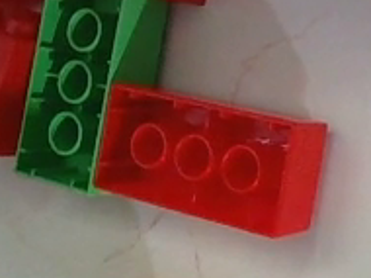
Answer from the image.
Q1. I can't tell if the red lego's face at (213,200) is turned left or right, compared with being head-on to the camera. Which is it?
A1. left

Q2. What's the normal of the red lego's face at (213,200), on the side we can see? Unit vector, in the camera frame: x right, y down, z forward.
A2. [-0.62, -0.07, -0.78]

